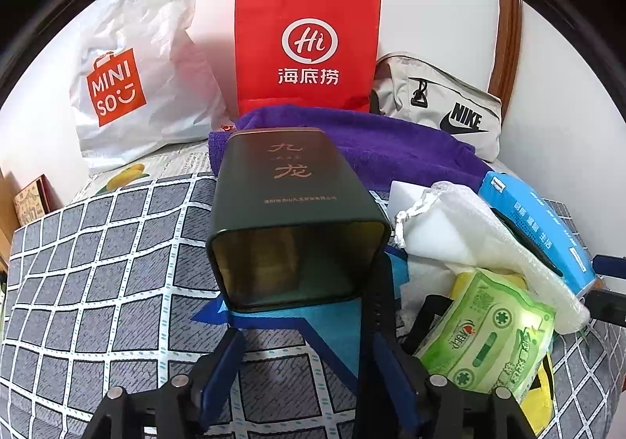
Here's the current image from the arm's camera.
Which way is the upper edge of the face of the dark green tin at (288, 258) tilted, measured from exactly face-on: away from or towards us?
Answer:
towards
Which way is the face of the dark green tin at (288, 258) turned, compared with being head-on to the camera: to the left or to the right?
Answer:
right
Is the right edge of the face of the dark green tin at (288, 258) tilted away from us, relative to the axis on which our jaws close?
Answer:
yes
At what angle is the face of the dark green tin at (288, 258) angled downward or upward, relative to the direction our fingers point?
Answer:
38 degrees down
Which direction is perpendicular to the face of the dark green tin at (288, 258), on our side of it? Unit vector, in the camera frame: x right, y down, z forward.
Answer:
(0.20, 0.65, -0.74)
